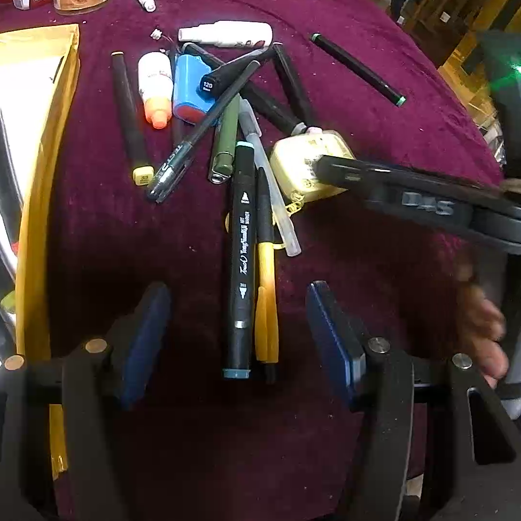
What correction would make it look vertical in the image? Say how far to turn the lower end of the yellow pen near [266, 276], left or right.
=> turn it 1° left
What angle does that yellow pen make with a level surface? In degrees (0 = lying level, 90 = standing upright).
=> 5°
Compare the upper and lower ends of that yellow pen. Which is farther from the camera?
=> the upper end
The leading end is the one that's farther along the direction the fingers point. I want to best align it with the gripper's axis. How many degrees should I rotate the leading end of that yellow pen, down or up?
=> turn it 50° down
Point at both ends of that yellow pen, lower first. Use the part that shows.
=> [266, 382] and [263, 168]
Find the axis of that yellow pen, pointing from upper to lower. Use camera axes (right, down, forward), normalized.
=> (0.01, 0.96, -0.26)
